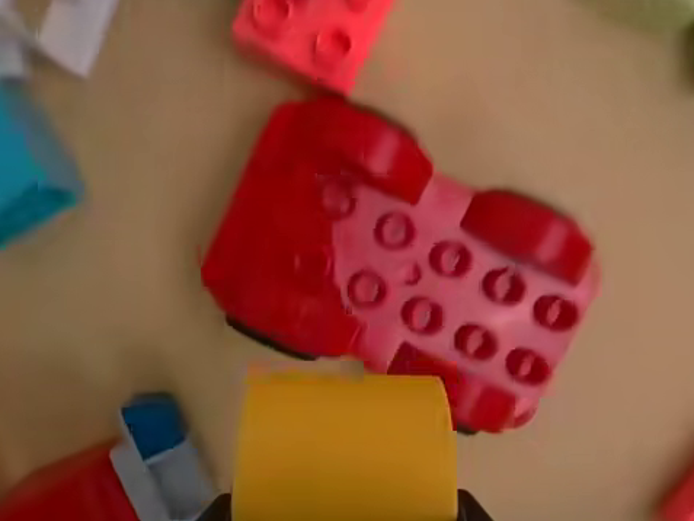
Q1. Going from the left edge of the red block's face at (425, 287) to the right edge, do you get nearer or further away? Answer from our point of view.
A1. further away

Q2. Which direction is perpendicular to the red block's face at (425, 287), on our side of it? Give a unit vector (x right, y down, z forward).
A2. x=0.12, y=0.05, z=-0.99

